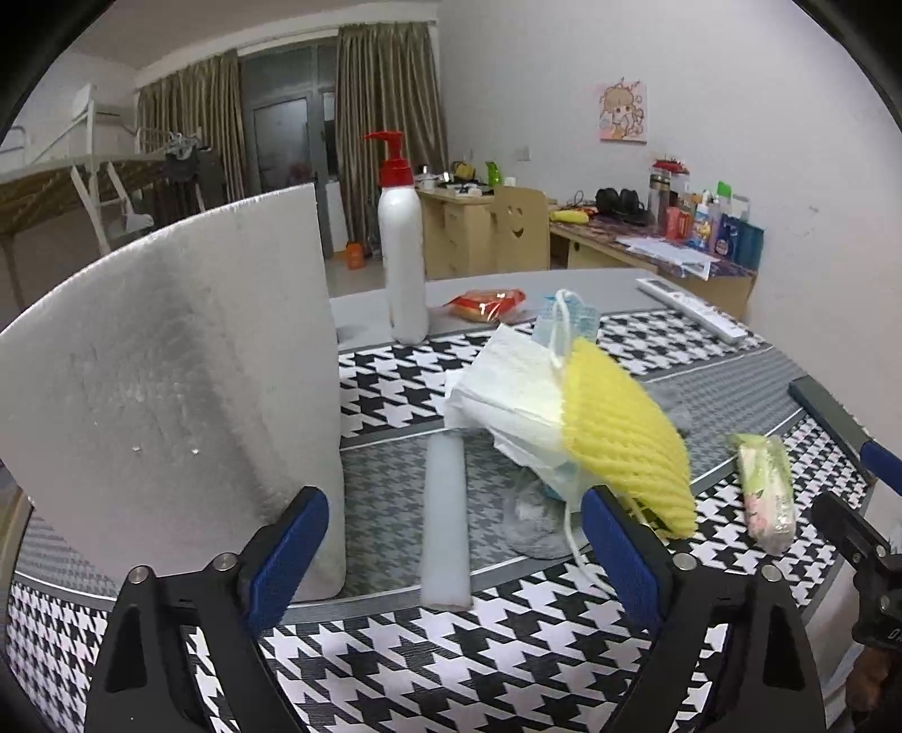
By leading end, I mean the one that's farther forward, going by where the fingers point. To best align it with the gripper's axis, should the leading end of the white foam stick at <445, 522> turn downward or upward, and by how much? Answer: turn it downward by 18 degrees
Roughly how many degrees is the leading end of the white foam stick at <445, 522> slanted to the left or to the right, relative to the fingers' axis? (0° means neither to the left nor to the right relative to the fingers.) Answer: 0 degrees
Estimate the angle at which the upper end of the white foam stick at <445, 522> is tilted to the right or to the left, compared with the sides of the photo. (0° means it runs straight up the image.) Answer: 0 degrees
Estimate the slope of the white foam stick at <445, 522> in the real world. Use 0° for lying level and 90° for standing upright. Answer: 3 degrees
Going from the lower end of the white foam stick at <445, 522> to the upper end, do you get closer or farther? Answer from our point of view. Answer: farther
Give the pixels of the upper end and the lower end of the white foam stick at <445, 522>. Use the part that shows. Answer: <445, 432> and <444, 610>
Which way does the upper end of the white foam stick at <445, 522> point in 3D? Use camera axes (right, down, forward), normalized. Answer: x=0.00, y=-0.49, z=0.87
